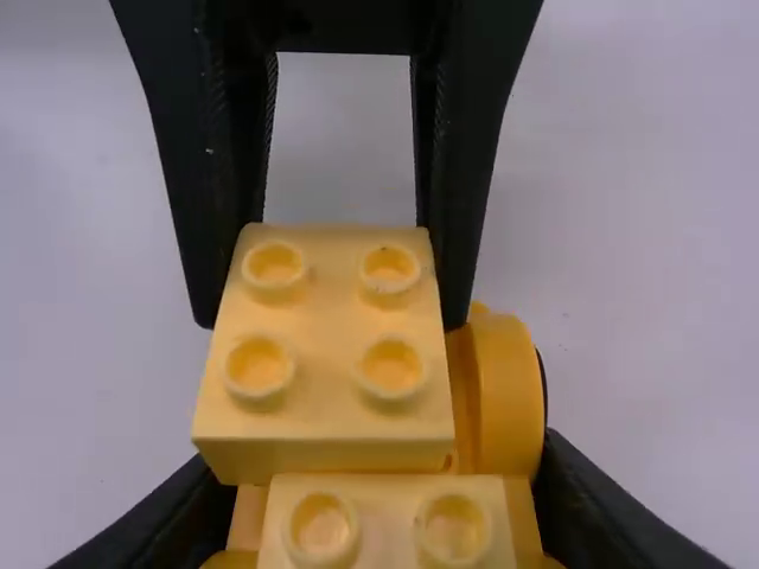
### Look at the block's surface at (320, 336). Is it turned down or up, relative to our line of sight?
up

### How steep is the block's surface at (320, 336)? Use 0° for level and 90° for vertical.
7°

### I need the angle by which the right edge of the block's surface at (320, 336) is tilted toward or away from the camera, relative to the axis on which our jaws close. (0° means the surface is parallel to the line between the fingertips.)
3° away from the camera

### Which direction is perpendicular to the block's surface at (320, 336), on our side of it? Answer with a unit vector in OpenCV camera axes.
[0.03, -0.55, -0.83]

